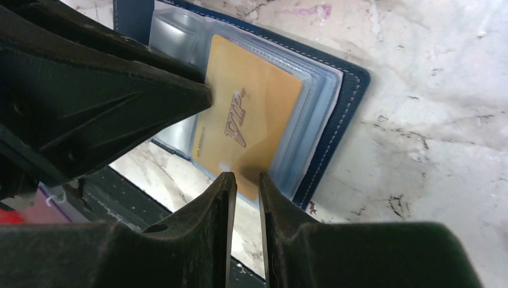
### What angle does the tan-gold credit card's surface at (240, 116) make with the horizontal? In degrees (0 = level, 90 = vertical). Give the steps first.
Normal (right, down, forward): [-0.51, 0.34, -0.79]
Up: [-0.50, 0.39, -0.78]
Result: 3°

